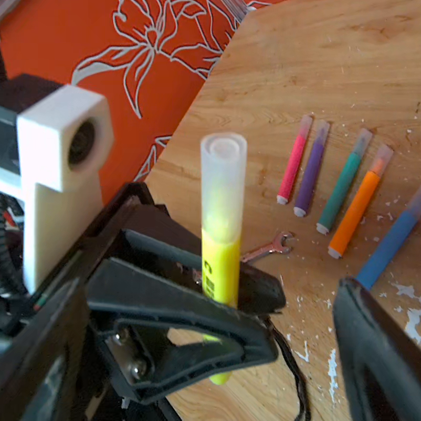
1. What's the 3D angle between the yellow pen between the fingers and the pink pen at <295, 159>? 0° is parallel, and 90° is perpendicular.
65°
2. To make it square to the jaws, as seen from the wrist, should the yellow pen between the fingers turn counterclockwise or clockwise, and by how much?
0°
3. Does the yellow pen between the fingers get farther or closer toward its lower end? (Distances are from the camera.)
farther
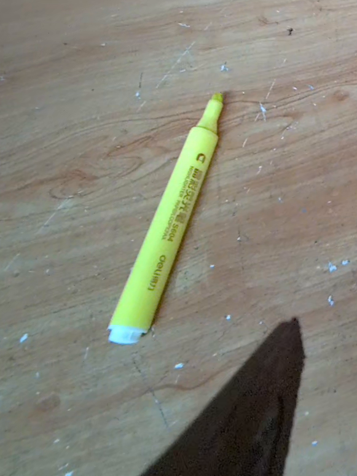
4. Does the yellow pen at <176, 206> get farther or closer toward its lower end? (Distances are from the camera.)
closer
